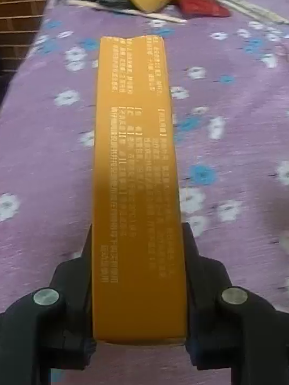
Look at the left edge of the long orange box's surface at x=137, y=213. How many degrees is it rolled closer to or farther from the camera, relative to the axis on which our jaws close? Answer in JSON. {"direction": "closer", "degrees": 5}
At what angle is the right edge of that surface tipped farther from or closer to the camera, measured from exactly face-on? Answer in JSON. {"direction": "farther", "degrees": 6}
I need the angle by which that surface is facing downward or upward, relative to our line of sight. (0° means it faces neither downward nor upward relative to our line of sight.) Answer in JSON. {"direction": "up", "degrees": 16}
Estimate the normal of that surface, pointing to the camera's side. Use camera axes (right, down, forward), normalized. (0.12, -0.33, -0.94)
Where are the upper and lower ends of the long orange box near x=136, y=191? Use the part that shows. x=131, y=36 and x=142, y=345
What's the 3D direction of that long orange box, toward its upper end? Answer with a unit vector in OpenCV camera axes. (-0.04, -0.94, 0.33)
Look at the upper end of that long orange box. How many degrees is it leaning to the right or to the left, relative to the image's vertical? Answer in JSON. {"direction": "left", "degrees": 2}
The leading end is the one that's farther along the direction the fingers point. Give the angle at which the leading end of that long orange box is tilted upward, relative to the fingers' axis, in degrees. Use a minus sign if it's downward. 48
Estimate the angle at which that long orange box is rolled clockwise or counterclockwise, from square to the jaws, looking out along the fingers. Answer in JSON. {"direction": "CCW", "degrees": 3}
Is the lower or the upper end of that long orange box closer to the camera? the lower end
